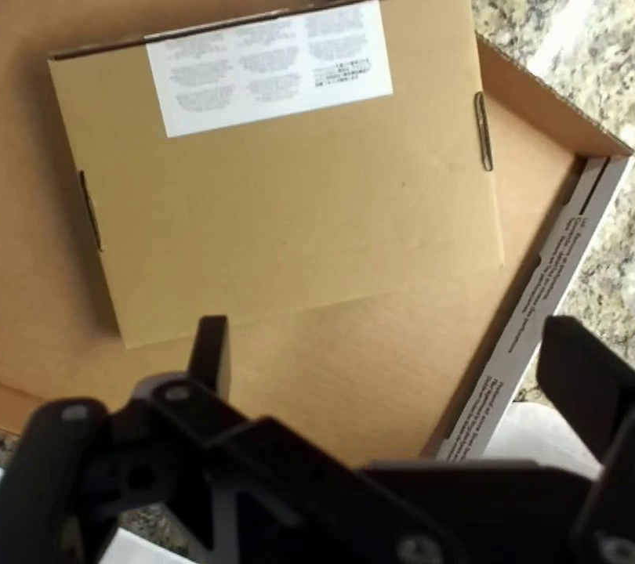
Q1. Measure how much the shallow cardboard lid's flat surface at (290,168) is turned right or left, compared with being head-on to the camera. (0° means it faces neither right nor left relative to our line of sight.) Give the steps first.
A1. Normal (right, down, forward): [0.15, 0.17, -0.97]
Result: right by 6 degrees

